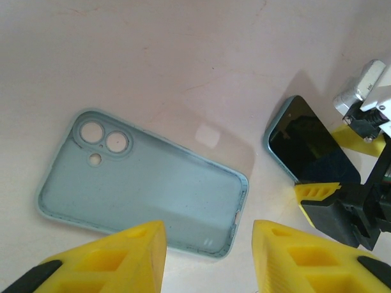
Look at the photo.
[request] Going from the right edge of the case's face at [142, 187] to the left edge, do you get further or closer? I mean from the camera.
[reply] Closer
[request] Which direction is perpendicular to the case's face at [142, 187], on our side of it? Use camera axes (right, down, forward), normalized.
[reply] (0.44, -0.09, -0.89)
